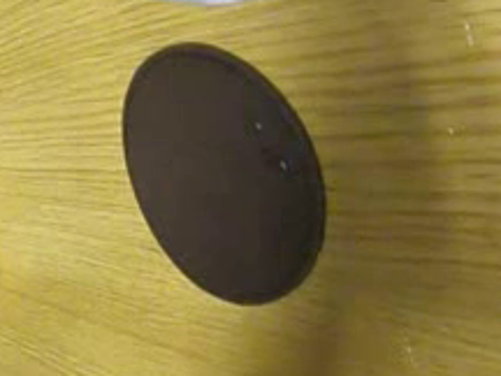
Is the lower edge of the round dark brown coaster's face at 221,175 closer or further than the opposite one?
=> Further
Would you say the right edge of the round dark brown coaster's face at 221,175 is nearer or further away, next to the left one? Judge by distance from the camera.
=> Nearer
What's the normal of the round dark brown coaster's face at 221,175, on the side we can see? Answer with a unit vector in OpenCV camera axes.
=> (-0.66, 0.28, -0.70)
